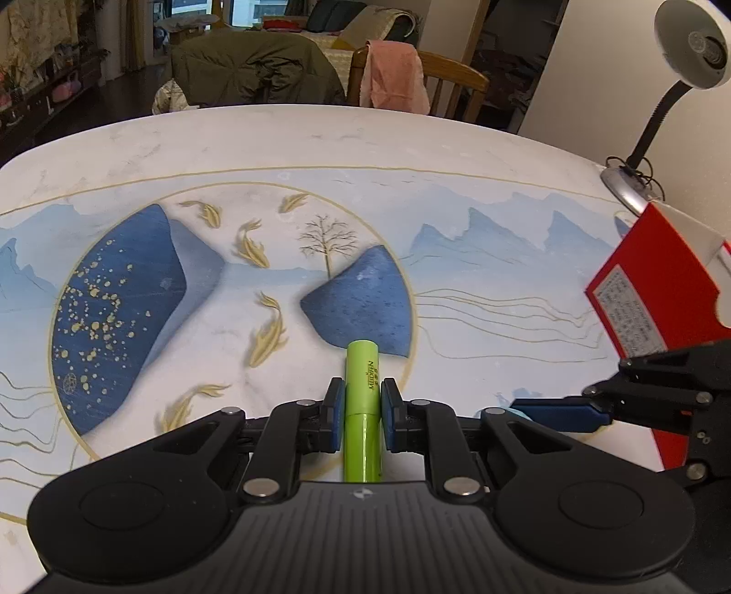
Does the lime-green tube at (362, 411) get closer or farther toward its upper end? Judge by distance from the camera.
Farther.
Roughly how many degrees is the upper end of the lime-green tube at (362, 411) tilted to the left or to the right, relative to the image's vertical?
2° left.
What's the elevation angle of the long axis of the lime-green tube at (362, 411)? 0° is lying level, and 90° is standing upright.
5°.
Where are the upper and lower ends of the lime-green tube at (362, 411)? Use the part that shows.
(360, 340) and (365, 482)
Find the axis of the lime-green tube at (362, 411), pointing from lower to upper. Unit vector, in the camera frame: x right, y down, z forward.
x=-0.04, y=-0.72, z=0.69
